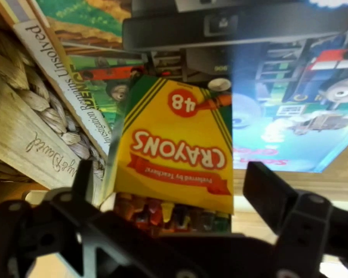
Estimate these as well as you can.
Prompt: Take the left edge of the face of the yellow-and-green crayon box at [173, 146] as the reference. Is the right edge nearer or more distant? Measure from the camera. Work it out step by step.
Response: Normal (right, down, forward): x=0.35, y=-0.38, z=-0.86
Result: more distant

